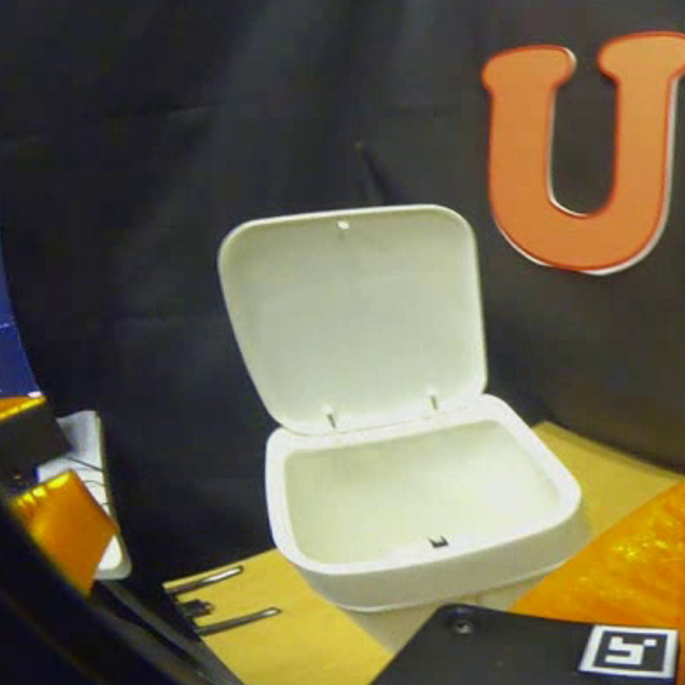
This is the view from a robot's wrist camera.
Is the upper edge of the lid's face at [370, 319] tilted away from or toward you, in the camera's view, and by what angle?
toward by 27 degrees
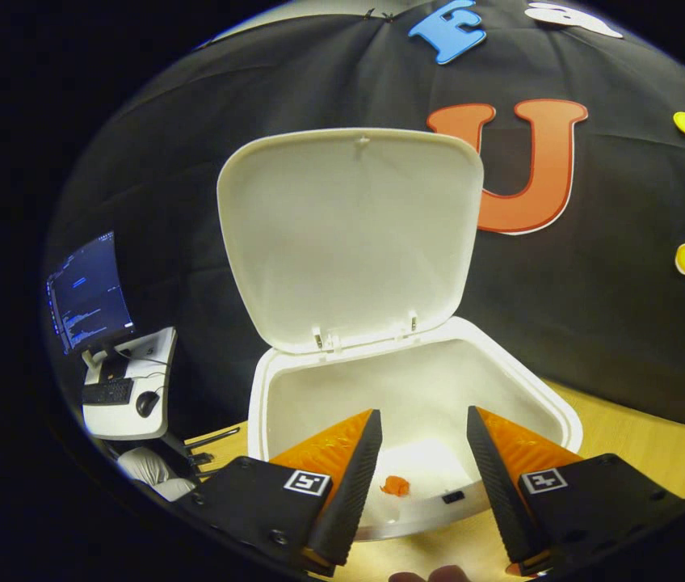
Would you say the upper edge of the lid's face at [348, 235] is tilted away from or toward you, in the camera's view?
toward
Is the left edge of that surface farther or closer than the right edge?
closer
